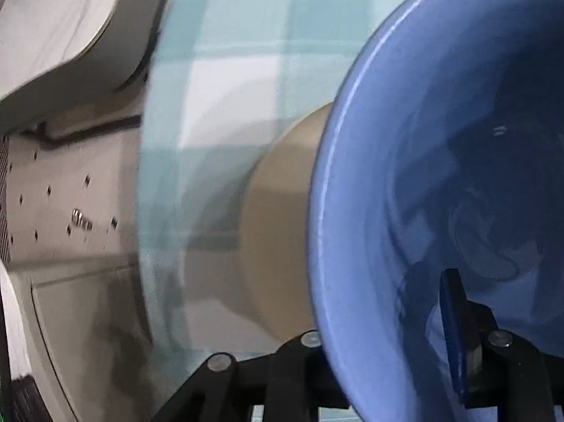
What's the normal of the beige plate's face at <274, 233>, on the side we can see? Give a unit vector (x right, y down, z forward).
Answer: x=0.04, y=0.07, z=-1.00
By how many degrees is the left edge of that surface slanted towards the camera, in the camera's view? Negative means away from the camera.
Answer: 1
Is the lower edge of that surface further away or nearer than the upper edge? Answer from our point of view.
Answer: Further away
